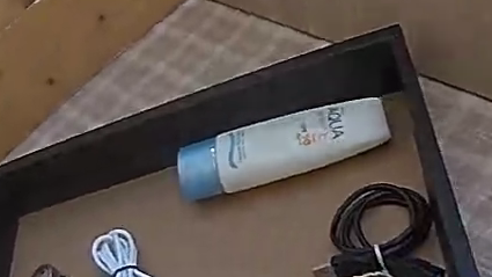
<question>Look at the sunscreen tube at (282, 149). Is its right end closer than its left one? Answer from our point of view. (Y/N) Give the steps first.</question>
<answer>Ends: right (388, 117); left (176, 181)
Axis, left to right (right, down, forward): (0.94, -0.29, -0.19)
Result: Y</answer>
